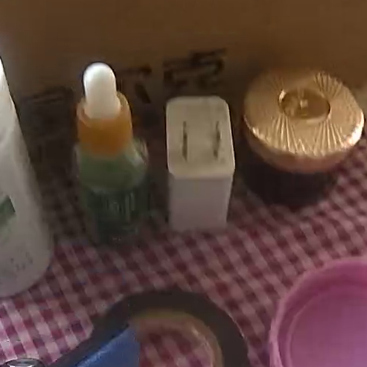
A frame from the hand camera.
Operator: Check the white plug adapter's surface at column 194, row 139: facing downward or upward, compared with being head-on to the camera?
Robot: up
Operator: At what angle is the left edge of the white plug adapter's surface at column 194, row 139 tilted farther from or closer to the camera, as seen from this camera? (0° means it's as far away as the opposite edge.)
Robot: closer by 5 degrees
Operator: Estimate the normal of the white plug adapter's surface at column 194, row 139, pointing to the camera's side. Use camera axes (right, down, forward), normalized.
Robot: x=0.05, y=-0.59, z=-0.81
